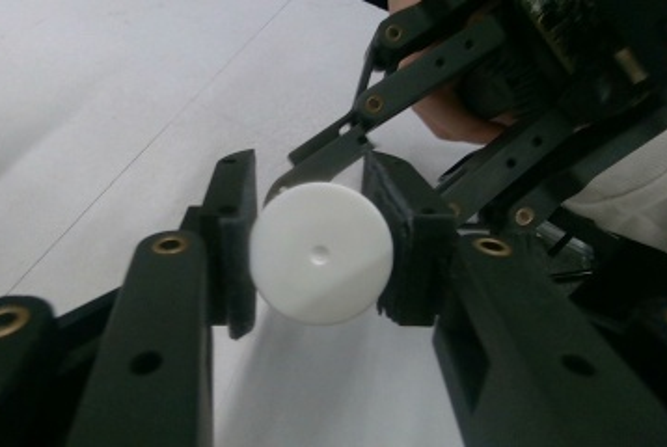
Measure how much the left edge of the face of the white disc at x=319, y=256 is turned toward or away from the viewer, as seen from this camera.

Toward the viewer by 3 deg

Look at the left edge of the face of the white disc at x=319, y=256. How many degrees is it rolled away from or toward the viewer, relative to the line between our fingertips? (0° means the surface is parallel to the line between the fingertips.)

Away from the viewer by 3 deg

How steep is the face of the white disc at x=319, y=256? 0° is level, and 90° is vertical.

43 deg

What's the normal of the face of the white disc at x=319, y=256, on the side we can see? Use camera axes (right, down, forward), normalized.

x=0.08, y=0.05, z=-1.00

